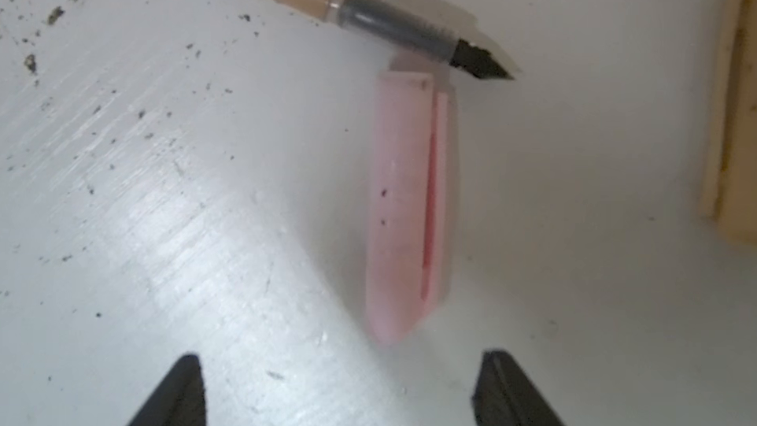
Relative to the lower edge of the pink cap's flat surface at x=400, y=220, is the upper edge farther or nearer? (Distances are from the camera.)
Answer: Nearer.
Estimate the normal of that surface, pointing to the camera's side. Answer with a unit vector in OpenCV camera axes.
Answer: (-0.04, 0.27, -0.96)
